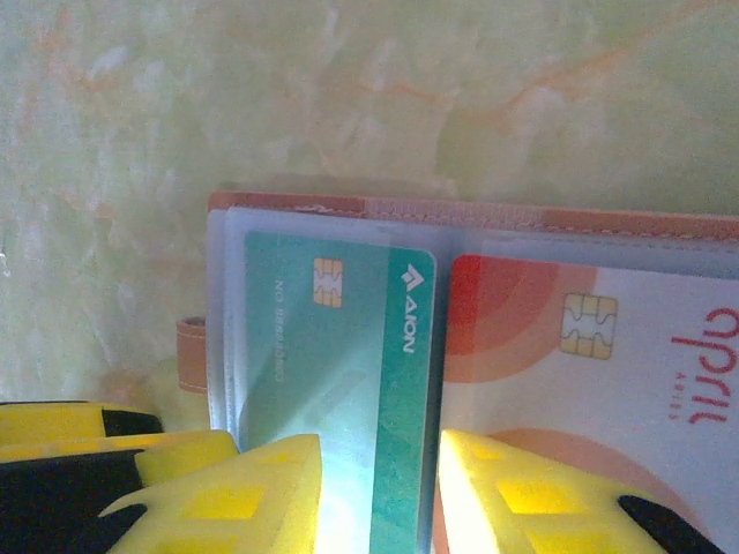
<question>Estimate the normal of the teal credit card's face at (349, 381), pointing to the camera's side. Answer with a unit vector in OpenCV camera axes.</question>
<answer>(-0.55, 0.10, -0.83)</answer>
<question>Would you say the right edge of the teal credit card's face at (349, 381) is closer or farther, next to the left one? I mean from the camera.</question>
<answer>Closer</answer>
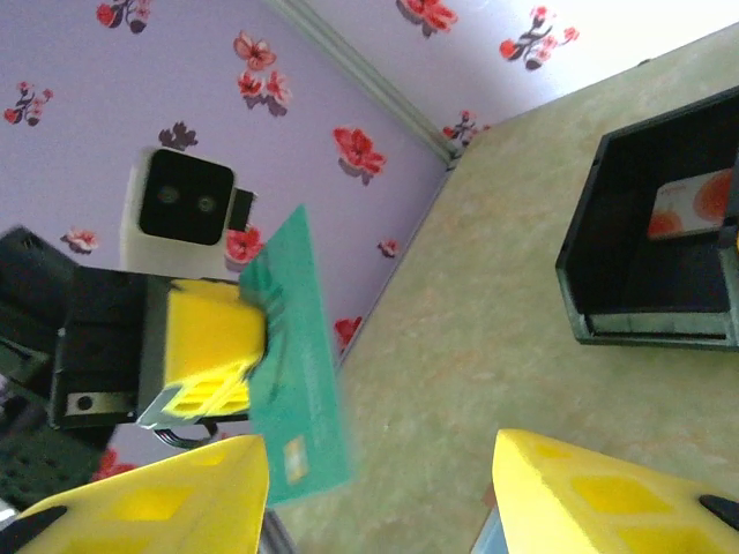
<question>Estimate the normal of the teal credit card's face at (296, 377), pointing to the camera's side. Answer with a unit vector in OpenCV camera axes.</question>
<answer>(-0.77, -0.15, -0.62)</answer>
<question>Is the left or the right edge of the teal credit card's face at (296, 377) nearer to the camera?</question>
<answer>Right</answer>
